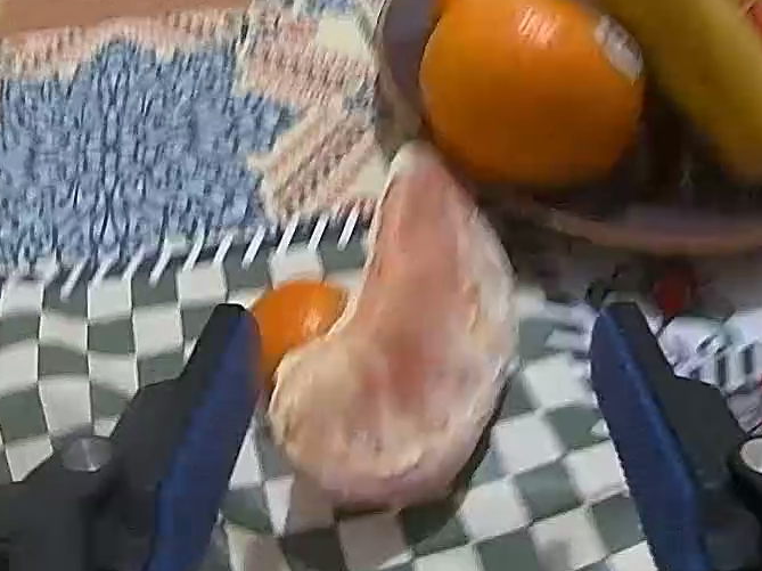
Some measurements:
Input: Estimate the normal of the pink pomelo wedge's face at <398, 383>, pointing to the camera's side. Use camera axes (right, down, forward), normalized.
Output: (0.45, -0.48, -0.75)
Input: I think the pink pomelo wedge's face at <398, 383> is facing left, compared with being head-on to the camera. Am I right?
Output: no
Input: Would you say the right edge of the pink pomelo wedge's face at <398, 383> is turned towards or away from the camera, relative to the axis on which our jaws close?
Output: away
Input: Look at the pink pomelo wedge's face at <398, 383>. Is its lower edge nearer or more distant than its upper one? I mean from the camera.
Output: nearer
